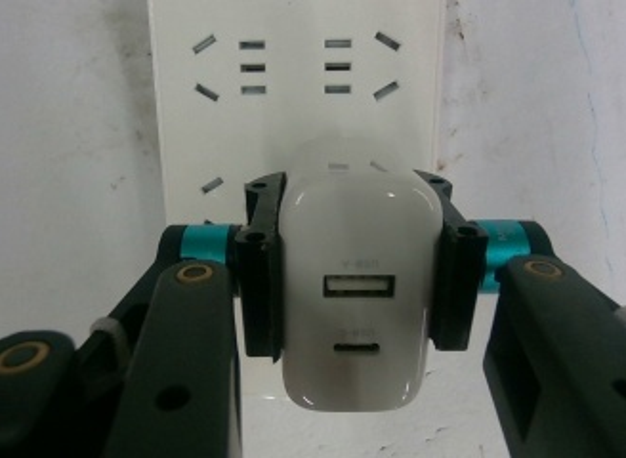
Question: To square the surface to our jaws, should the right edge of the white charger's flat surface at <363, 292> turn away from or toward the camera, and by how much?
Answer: turn it away from the camera by 1°

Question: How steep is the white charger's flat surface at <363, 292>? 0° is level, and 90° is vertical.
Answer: 5°

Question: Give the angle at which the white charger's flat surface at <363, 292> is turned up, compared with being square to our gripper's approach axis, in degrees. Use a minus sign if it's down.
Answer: 0

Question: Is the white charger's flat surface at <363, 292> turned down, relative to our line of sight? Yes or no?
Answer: yes

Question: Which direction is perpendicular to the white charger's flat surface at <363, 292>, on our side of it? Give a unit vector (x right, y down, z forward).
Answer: x=-0.01, y=0.31, z=-0.95

